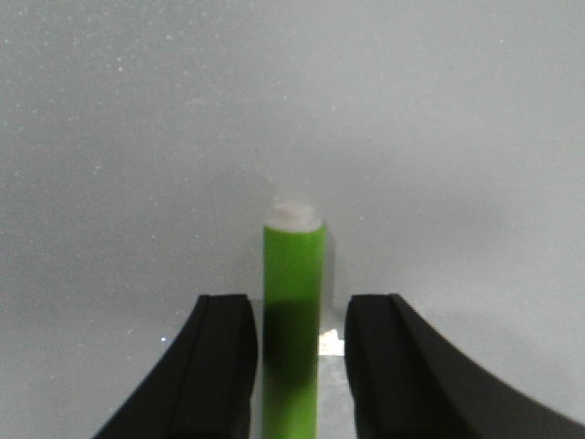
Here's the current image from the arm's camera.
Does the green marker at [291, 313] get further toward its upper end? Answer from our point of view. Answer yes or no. no
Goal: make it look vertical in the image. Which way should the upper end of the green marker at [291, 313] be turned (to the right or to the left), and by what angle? turn it 1 degree left
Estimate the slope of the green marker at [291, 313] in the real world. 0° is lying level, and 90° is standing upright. 3 degrees
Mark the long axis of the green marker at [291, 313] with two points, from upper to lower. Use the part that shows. [292, 202] and [290, 438]
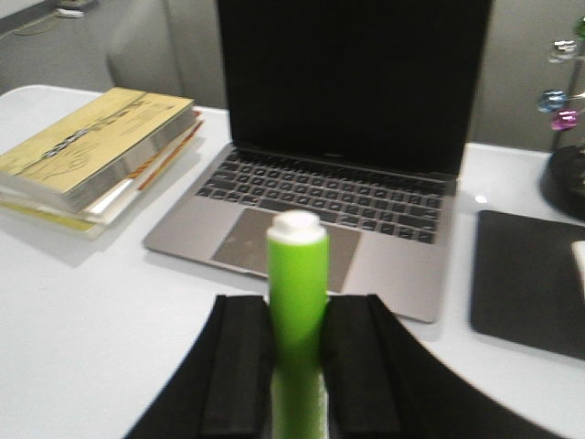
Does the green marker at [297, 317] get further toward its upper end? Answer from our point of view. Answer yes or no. no
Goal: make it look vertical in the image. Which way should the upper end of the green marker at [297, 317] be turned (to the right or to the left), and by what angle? 0 degrees
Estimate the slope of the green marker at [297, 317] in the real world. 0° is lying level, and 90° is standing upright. 67 degrees
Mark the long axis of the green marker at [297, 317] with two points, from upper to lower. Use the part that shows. [297, 210] and [298, 438]
